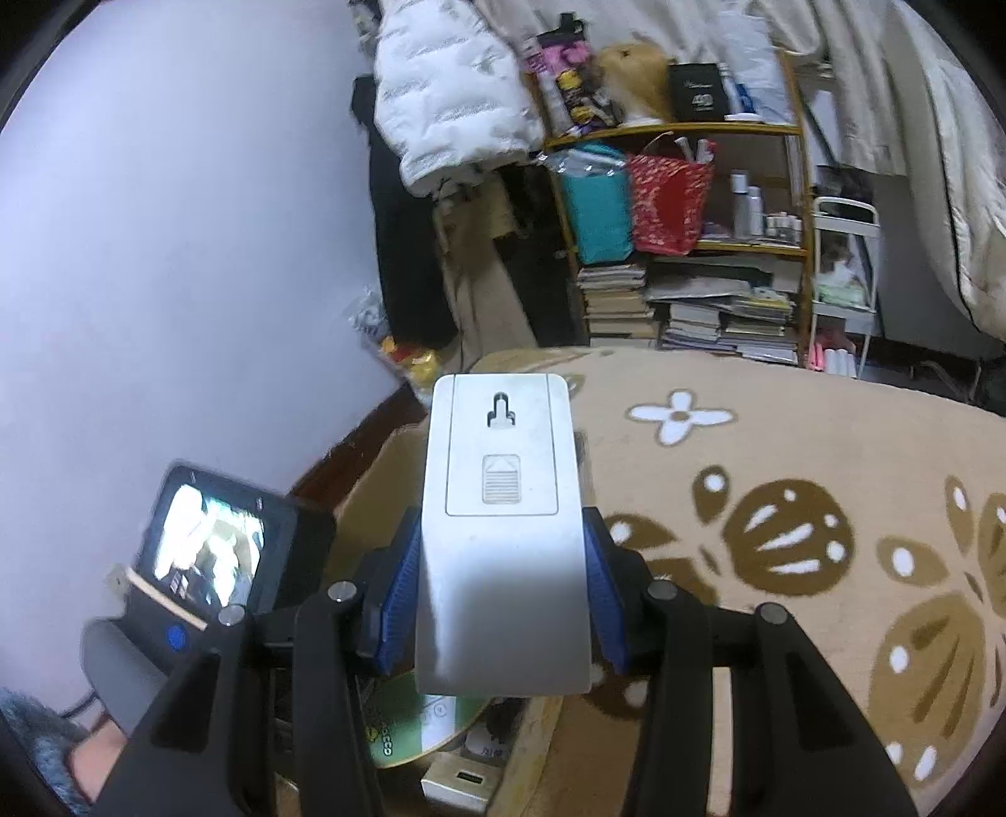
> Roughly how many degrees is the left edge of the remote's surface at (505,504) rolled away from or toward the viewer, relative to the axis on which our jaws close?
away by 1 degree
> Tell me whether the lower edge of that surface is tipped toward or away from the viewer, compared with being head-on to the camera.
toward
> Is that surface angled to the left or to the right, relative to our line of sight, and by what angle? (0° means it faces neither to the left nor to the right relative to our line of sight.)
0 degrees
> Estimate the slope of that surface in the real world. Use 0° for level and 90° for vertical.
21 degrees
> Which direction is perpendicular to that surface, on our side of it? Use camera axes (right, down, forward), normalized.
x=-0.01, y=-0.62, z=-0.79
